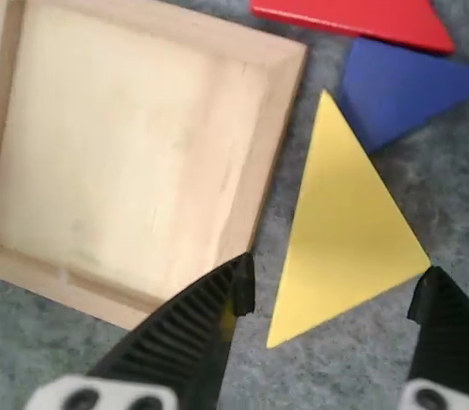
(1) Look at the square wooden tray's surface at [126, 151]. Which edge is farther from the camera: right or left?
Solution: The left edge
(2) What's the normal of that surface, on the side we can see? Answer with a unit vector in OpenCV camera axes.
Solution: [-0.31, 0.15, -0.94]
